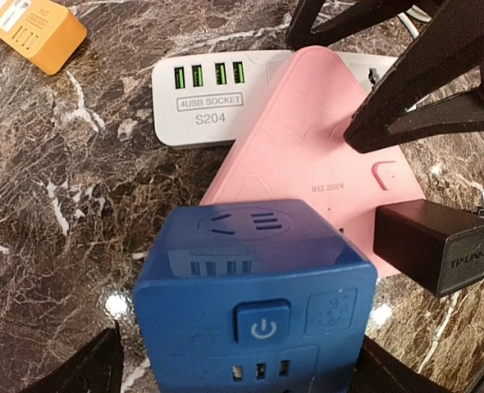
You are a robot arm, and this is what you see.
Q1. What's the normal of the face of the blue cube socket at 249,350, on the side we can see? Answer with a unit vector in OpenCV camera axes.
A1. [0.09, 0.20, -0.98]

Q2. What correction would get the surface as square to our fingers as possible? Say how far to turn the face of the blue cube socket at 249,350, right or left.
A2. Turn it left by 3°

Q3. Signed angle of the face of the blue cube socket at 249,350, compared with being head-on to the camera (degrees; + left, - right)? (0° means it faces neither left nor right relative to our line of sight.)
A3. -9

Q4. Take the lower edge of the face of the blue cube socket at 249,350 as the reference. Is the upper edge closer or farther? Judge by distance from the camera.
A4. Closer

